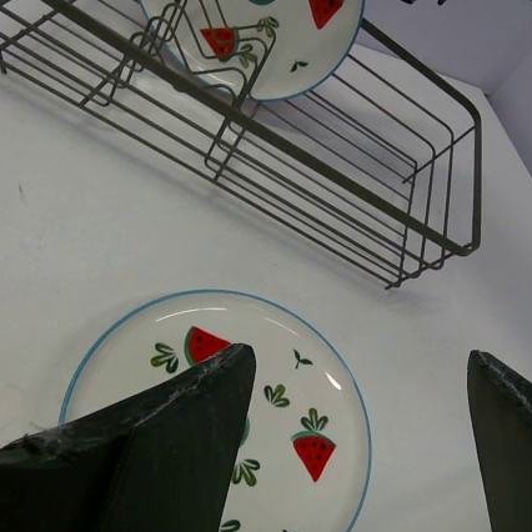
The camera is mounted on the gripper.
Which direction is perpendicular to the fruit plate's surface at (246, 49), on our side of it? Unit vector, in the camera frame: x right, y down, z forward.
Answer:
[-0.19, 0.51, -0.84]
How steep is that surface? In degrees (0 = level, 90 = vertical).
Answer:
74 degrees
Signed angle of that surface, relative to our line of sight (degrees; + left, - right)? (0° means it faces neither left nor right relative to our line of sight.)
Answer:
13
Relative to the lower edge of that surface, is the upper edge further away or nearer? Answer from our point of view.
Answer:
nearer
